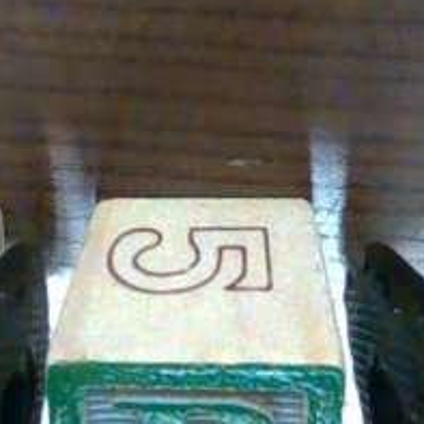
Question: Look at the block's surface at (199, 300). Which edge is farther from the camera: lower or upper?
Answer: Upper.

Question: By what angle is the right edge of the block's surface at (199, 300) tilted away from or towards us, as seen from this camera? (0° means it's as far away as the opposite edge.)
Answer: 0°.

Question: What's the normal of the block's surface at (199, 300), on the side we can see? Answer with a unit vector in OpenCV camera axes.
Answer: [0.01, -0.82, -0.58]

